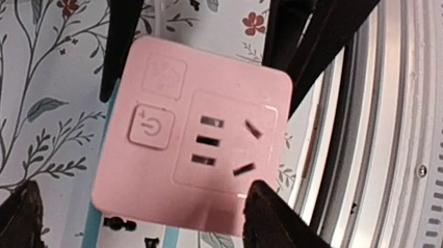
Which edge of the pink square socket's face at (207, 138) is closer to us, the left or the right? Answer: left
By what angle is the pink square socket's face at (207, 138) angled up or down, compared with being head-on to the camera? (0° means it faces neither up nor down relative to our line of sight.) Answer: 0°
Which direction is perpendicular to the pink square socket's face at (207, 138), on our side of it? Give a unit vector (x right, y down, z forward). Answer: [0.34, -0.05, -0.94]
